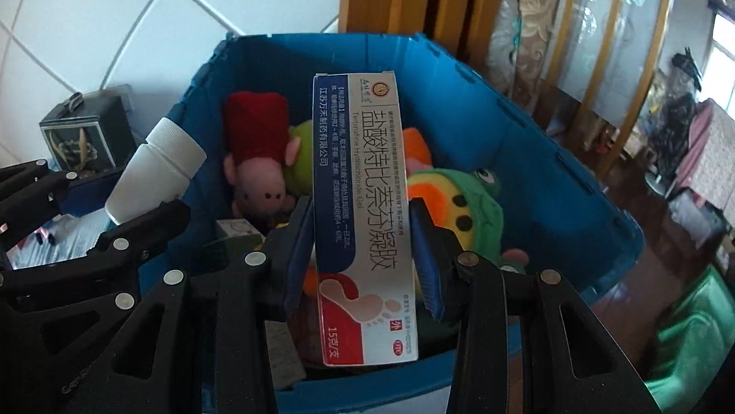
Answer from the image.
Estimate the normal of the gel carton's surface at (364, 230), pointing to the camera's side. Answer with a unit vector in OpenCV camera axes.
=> x=0.02, y=-0.10, z=-0.99
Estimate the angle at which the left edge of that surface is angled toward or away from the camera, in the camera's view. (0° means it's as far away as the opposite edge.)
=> 1 degree toward the camera
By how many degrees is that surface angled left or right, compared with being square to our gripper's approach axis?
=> 0 degrees
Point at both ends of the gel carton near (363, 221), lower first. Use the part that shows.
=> (365, 366) and (362, 72)
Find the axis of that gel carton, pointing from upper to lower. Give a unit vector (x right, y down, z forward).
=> x=0.01, y=0.99, z=-0.10
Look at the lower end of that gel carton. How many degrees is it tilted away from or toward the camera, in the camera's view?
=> 4 degrees toward the camera
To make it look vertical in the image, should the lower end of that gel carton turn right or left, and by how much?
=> turn it 1 degree left
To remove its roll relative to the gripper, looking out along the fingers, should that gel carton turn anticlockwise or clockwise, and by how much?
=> turn it 1 degree clockwise
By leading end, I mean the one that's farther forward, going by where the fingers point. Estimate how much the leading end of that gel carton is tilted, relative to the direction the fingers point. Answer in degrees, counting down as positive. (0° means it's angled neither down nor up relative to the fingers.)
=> -54
